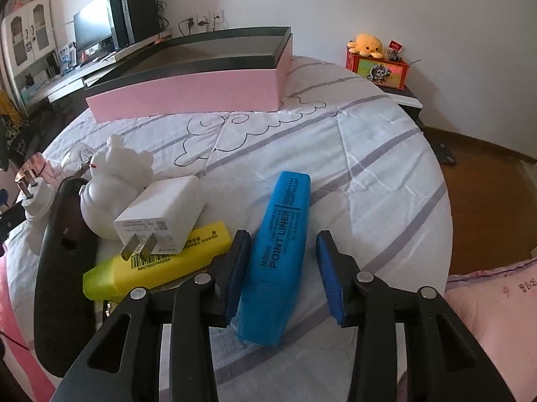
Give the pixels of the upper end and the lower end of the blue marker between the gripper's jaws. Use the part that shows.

(297, 172) and (255, 343)

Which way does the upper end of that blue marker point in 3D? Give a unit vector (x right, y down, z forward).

(0.24, -0.76, 0.60)

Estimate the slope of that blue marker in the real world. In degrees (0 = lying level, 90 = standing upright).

1 deg

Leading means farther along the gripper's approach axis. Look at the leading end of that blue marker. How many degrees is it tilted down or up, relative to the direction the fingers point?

Up by 32 deg

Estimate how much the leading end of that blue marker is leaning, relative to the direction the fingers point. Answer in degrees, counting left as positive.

-14

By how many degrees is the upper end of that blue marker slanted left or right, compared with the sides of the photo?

Right by 14 deg

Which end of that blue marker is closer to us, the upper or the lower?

The lower end

